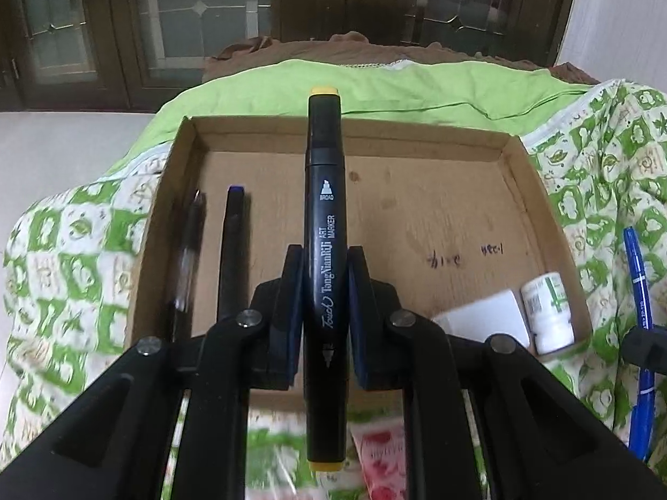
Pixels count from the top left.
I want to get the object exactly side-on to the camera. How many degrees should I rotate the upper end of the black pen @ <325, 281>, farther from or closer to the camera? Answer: turn it closer to the camera by 6°
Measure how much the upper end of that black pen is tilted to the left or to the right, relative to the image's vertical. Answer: 0°
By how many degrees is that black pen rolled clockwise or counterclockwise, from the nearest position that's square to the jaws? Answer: 0°
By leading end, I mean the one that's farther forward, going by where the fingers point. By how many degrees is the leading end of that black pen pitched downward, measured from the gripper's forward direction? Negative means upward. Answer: -50
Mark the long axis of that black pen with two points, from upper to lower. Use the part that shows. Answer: <325, 88> and <325, 470>
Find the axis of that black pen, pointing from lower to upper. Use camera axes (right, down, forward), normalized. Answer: (-0.01, -0.98, 0.17)
